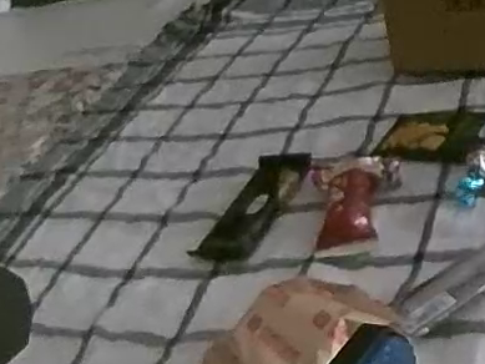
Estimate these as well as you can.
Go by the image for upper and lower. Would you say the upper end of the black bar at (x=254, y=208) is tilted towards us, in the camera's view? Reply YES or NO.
NO
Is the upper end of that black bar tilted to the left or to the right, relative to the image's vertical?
Right
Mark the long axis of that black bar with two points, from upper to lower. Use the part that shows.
(x=303, y=148) and (x=208, y=269)
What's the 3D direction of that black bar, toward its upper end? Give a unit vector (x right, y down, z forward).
(0.54, -0.58, 0.61)
